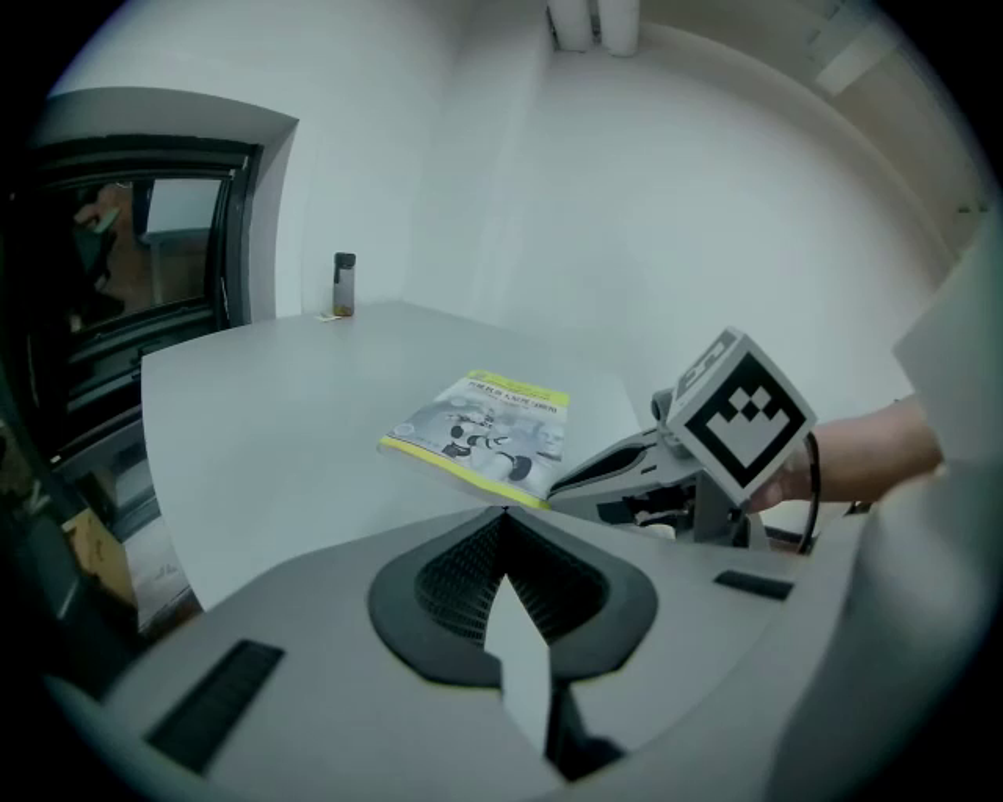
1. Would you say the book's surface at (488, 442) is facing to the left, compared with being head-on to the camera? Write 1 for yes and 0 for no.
0
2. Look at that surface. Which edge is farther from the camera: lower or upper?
upper
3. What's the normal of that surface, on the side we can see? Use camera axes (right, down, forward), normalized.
[0.18, -0.86, -0.47]
